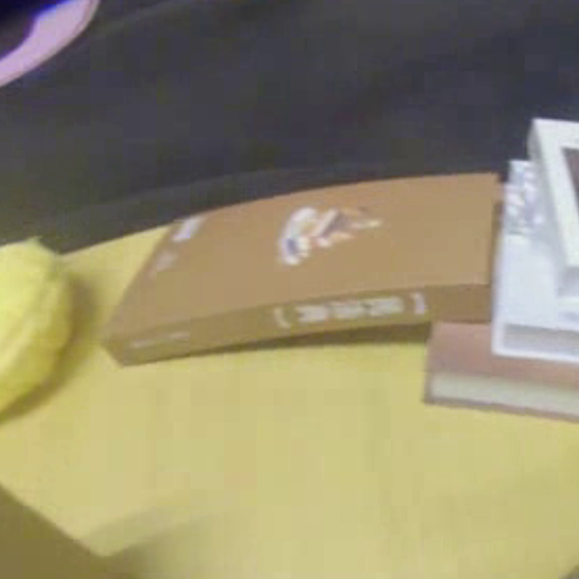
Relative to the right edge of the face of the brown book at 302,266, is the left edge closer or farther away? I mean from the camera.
Farther away.

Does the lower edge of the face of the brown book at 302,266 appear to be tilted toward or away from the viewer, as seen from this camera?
Toward.

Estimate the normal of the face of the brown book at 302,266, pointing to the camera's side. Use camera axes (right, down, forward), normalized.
[-0.29, -0.74, -0.61]

